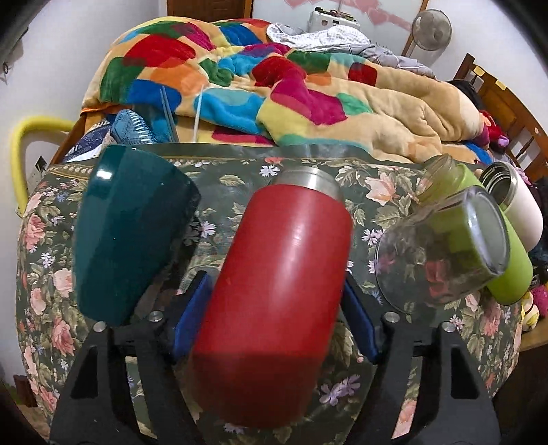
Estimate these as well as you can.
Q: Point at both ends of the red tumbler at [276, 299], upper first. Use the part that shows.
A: [319, 169] and [226, 421]
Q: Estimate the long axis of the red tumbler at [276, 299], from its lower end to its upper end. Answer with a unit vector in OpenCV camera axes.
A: (0.34, -0.86, 0.39)
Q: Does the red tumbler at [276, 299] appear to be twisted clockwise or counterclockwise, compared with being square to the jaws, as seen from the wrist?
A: clockwise
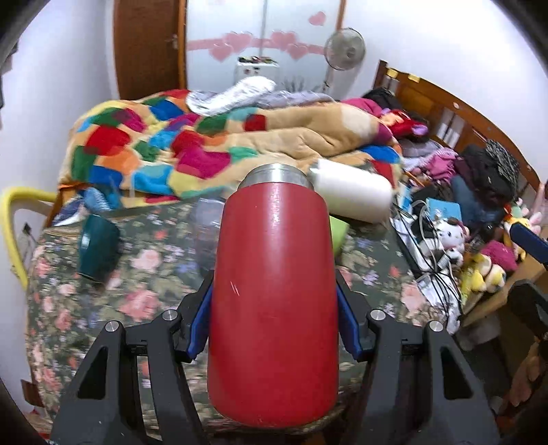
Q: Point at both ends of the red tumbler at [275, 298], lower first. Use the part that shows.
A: [270, 428] and [278, 164]
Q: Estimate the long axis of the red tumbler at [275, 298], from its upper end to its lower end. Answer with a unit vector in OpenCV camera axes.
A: (-0.03, 0.90, -0.44)
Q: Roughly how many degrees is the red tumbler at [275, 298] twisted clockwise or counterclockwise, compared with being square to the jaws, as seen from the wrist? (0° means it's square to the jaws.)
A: 2° clockwise
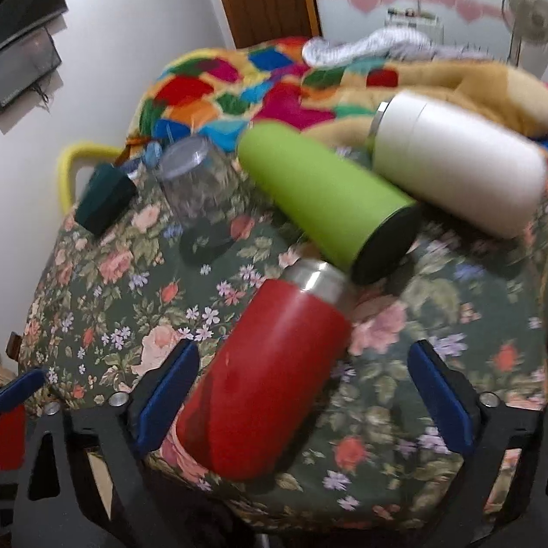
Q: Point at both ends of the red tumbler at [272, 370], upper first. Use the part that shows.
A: [330, 264] and [214, 472]
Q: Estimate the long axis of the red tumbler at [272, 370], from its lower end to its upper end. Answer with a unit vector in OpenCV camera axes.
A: (0.50, -0.82, 0.28)
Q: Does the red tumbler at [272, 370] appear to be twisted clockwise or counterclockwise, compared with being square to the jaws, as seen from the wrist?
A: clockwise
